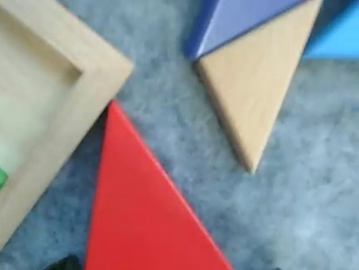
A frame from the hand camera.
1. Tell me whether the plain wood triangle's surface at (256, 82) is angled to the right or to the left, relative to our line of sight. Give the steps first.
Normal (right, down, forward): (0.14, 0.01, -0.99)
Result: to the right
